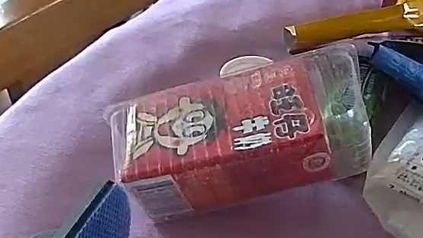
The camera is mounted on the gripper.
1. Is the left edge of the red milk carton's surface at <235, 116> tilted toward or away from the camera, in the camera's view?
away
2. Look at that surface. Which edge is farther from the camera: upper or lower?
upper
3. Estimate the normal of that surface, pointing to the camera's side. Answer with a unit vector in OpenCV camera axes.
x=-0.29, y=-0.61, z=-0.74
